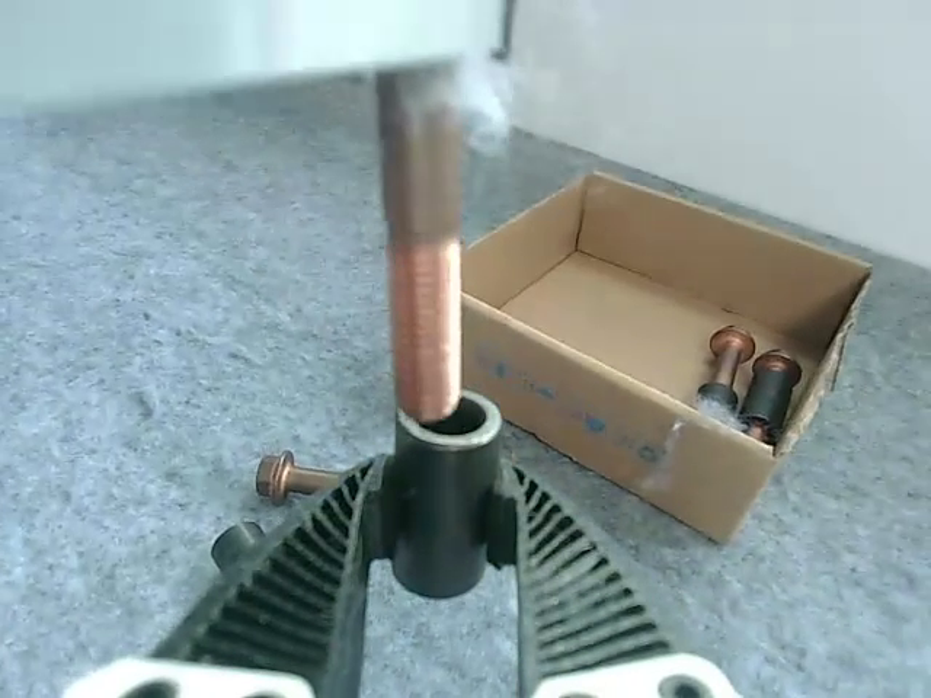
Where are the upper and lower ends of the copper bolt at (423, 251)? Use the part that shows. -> (415, 66) and (430, 421)
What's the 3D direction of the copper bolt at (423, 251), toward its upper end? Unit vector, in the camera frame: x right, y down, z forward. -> x=0.01, y=-0.77, z=-0.64
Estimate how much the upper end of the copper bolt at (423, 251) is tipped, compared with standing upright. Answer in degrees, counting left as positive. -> 1
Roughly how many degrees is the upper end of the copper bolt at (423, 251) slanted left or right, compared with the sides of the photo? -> left by 2 degrees
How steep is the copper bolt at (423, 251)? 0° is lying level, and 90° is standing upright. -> 89 degrees
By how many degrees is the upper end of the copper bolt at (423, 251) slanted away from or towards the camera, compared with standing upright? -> towards the camera by 1 degree
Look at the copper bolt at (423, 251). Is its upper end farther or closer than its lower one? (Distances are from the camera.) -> closer
